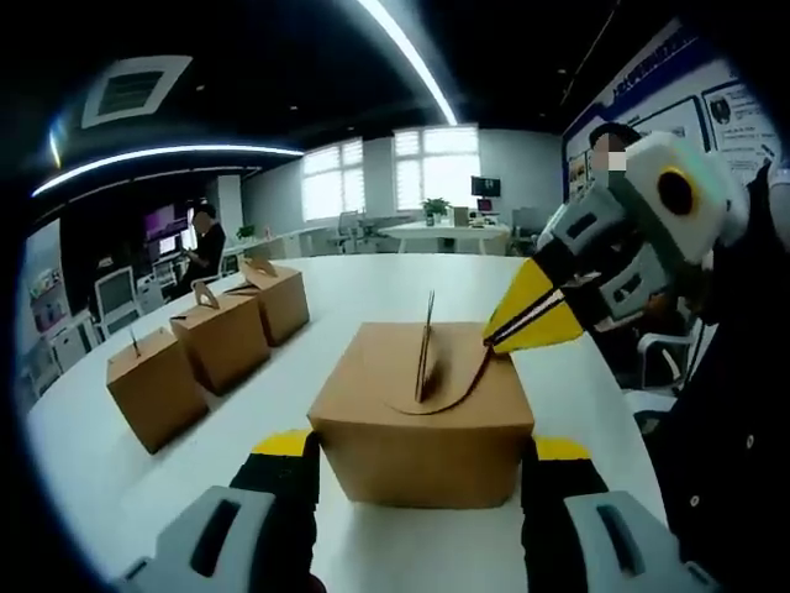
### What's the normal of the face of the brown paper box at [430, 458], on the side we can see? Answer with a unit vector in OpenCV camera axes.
x=-0.15, y=0.33, z=-0.93

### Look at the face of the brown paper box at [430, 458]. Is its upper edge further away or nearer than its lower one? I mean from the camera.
Nearer

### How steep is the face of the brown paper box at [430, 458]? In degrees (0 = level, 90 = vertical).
89 degrees

